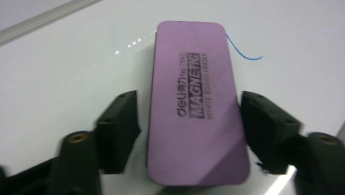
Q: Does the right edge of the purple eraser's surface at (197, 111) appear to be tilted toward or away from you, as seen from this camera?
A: away from me
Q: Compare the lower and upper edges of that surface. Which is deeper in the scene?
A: the upper edge
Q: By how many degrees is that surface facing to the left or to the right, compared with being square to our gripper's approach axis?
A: 6° to the right
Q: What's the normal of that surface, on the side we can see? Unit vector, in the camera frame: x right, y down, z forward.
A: x=0.07, y=-0.43, z=-0.90
